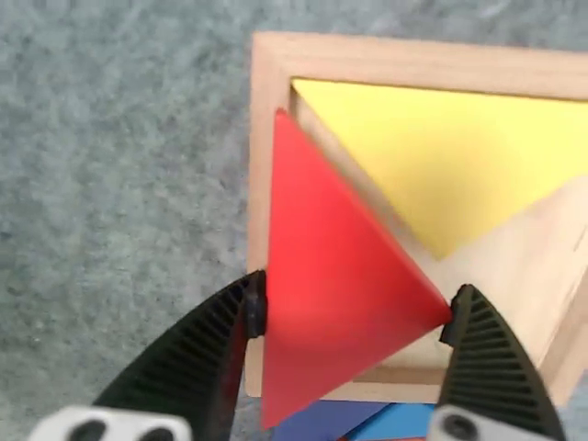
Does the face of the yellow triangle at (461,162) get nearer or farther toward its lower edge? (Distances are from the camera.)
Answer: farther
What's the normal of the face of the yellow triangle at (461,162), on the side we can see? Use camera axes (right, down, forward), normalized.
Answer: [0.02, 0.47, -0.88]
